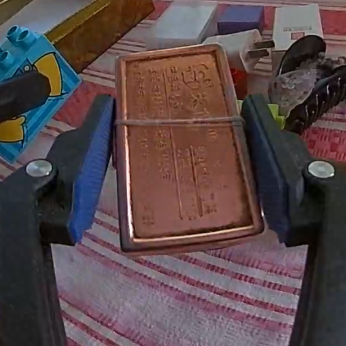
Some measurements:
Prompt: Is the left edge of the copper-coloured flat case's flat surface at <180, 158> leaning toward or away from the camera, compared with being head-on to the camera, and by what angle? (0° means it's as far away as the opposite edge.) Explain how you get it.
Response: Normal (right, down, forward): x=-0.07, y=-0.33, z=-0.94
Result: Away by 3°.

